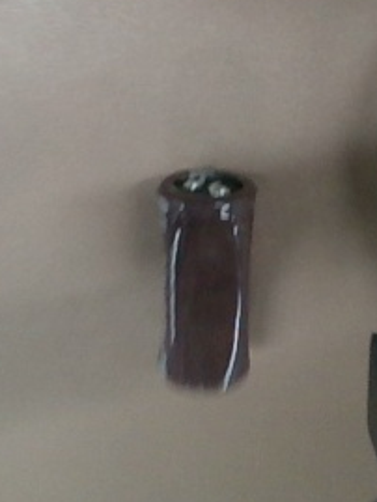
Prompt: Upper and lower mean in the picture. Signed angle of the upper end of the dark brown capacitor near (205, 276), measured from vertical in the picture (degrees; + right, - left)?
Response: 0

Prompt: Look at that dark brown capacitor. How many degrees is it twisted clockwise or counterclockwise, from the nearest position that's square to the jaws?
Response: Clockwise by 1°

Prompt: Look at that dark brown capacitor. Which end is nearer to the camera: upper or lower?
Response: Upper

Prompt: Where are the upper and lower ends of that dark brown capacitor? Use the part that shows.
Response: (205, 168) and (205, 390)

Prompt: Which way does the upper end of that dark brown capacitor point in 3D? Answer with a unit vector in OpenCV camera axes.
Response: (-0.01, -0.94, -0.35)

